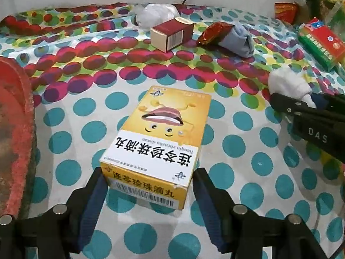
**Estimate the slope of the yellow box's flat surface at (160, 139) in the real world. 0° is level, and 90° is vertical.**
14°

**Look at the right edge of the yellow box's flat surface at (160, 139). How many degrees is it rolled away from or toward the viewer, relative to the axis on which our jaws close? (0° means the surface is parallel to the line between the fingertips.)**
1° toward

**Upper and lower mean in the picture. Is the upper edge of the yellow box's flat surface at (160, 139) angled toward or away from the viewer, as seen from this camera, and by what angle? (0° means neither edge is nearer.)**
43° away

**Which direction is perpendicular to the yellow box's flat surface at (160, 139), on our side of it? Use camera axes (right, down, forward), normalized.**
(0.08, -0.72, -0.69)

